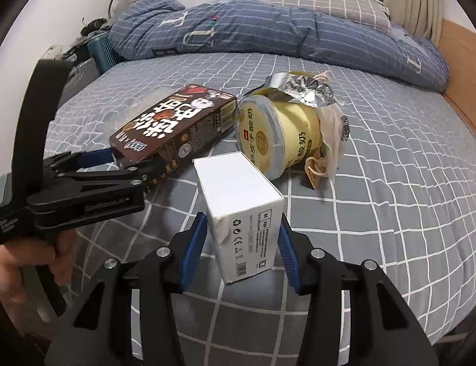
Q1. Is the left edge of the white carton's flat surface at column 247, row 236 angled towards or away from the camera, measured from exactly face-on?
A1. Towards.

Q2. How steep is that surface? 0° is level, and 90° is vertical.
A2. 69°.

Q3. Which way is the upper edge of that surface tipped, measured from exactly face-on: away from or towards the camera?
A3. Towards.

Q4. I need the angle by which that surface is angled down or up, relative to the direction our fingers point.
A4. Down by 12°.

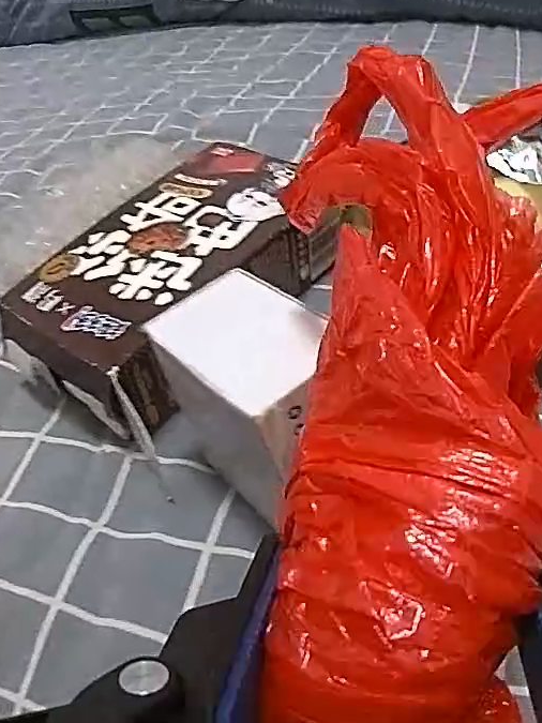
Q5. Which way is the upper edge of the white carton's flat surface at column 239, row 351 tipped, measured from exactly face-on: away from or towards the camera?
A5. Away.

